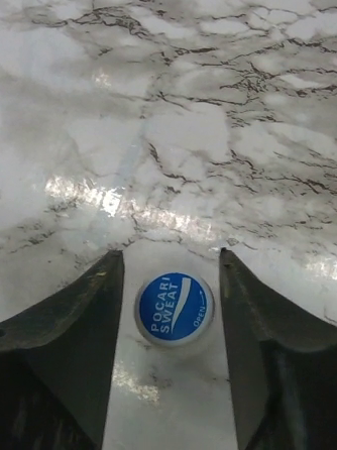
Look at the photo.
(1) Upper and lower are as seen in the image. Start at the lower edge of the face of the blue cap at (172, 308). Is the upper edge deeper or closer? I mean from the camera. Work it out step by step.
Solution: Normal (right, down, forward): [-0.12, 0.23, -0.96]
Result: closer
